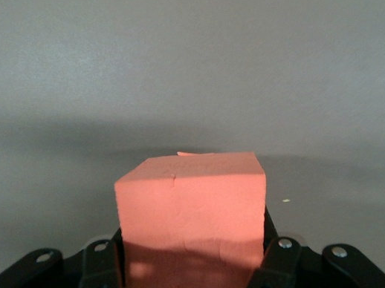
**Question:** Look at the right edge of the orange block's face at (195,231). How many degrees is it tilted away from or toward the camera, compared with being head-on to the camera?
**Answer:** 5 deg toward the camera.

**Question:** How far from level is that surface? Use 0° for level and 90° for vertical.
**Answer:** 10 deg.

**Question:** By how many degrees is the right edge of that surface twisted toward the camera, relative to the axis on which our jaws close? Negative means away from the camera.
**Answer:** 0

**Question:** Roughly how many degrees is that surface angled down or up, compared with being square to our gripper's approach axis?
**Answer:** 1 deg down.

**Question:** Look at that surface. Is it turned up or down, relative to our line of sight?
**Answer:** Down.

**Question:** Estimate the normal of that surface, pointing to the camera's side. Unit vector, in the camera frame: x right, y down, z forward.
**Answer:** x=-0.09, y=0.24, z=-0.97

